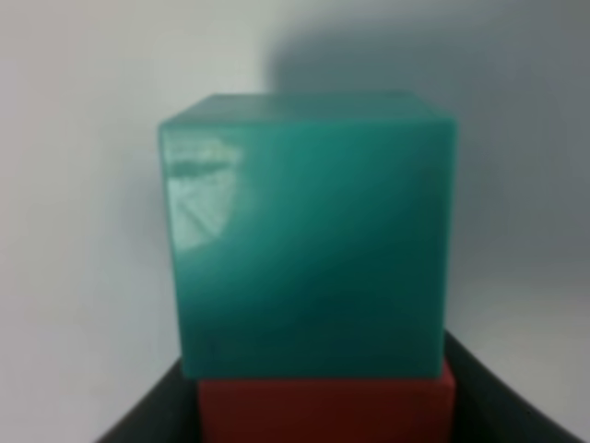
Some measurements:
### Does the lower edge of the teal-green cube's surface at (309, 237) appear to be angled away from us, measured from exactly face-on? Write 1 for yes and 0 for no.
1

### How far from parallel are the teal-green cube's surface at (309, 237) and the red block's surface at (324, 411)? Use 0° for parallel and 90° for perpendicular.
1°

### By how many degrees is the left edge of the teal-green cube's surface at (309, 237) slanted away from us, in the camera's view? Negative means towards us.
1

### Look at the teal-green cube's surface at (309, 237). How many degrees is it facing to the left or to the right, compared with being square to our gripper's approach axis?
left by 3°

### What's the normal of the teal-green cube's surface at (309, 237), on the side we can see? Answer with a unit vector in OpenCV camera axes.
x=-0.05, y=0.33, z=-0.94

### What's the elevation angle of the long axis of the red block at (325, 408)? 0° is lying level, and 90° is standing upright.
4°

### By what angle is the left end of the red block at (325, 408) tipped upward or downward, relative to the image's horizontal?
0°

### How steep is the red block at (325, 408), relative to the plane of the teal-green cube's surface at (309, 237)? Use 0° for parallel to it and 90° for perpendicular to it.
1°

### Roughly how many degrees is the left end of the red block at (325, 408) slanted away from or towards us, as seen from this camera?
0°

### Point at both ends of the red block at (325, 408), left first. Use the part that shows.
(197, 409) and (456, 409)

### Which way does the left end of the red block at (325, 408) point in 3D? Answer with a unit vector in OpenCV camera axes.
x=-1.00, y=0.02, z=0.05

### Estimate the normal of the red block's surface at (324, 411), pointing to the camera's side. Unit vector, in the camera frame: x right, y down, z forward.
x=-0.04, y=0.33, z=-0.94

